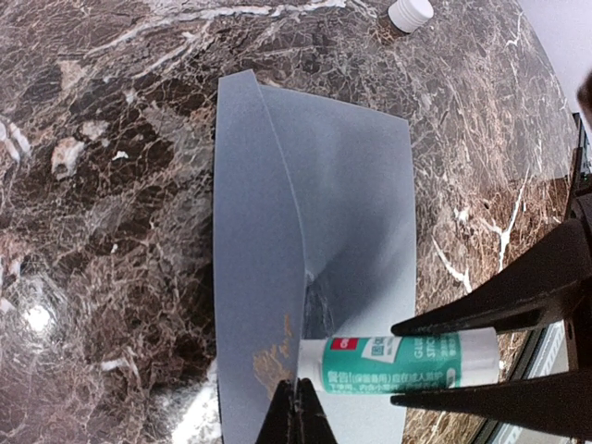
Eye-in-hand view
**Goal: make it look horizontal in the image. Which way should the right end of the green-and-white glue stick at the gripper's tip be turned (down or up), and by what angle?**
Turn it down by 2 degrees.

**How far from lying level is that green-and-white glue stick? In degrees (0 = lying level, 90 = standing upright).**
49 degrees.

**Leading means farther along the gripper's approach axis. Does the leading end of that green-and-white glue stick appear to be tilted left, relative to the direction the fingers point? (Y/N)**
Y

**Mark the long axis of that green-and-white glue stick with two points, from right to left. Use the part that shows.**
(499, 357) and (298, 364)

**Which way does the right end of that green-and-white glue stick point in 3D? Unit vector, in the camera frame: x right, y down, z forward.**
x=0.92, y=-0.13, z=-0.38

